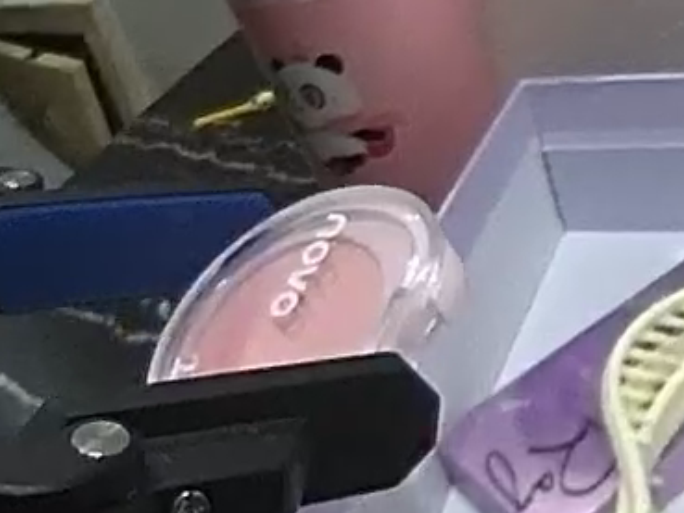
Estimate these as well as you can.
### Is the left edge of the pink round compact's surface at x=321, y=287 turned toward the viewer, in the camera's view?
No

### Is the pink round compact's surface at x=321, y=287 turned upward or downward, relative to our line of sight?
Upward

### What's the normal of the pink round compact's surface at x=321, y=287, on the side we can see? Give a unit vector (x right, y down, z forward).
[-0.52, -0.57, -0.64]

